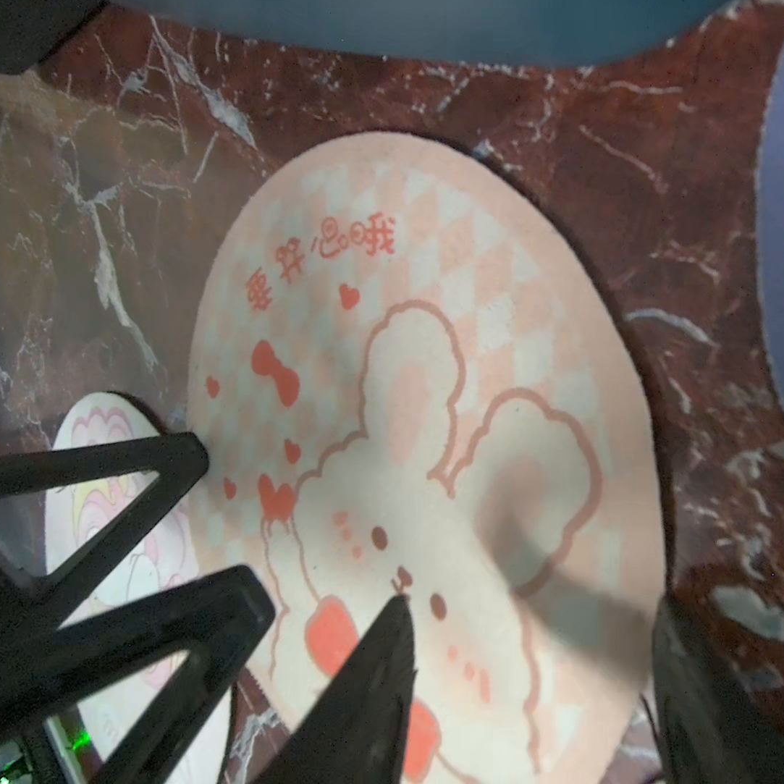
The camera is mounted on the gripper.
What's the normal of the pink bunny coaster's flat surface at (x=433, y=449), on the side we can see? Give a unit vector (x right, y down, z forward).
(-0.71, 0.13, -0.70)
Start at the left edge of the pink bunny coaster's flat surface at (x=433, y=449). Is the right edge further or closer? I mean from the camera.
closer
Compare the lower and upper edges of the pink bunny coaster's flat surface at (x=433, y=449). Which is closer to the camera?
the upper edge
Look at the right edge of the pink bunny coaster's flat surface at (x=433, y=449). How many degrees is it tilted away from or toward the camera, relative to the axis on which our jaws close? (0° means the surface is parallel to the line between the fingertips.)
toward the camera by 29°
